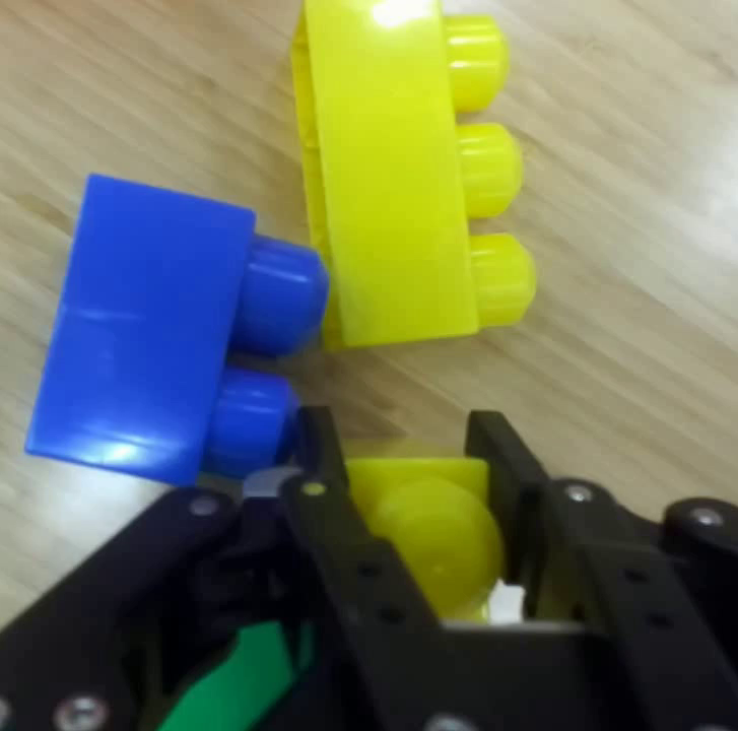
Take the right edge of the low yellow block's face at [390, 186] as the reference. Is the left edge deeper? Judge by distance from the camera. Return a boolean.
false
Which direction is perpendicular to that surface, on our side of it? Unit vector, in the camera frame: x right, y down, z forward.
x=0.20, y=0.04, z=-0.98
